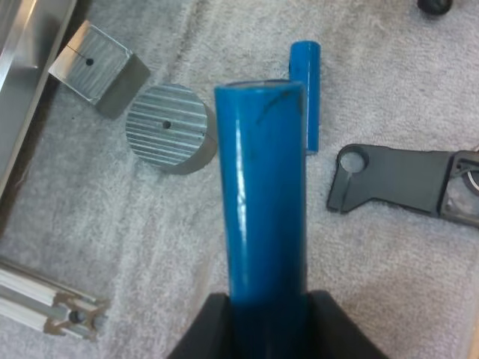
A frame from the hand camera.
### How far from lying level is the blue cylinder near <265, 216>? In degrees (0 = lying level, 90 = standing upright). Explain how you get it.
Ends: upper <258, 81>; lower <272, 358>
Axis, lower to upper (right, down, forward): x=-0.06, y=-0.96, z=-0.28
Up: x=-0.19, y=-0.15, z=-0.97
Result: 25 degrees

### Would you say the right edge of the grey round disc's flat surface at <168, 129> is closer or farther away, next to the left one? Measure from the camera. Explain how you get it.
Normal (right, down, forward): x=-0.20, y=-0.11, z=-0.97
Result: closer

